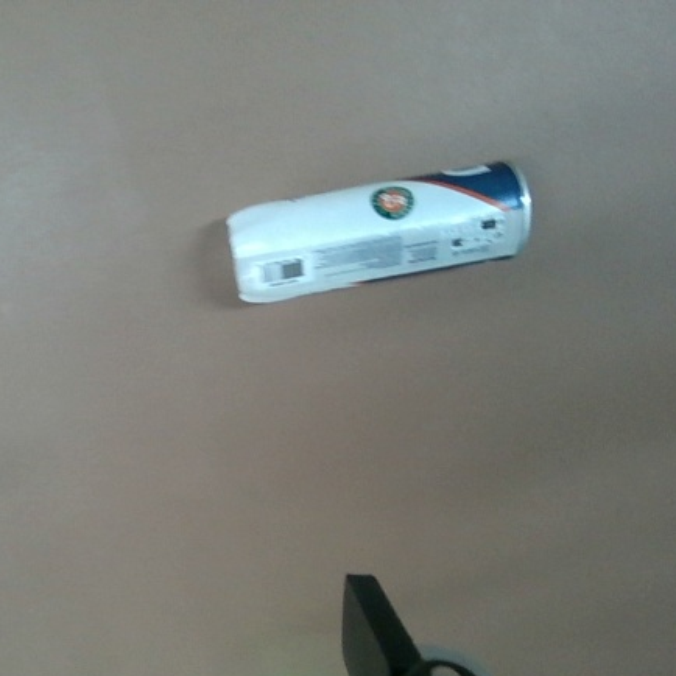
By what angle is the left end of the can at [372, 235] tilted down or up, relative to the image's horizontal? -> 11° down.
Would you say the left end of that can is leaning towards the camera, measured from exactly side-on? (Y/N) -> Y
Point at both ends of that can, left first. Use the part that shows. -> [233, 262] and [531, 204]
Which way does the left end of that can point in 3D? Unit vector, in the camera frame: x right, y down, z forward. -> x=-0.97, y=0.18, z=-0.16
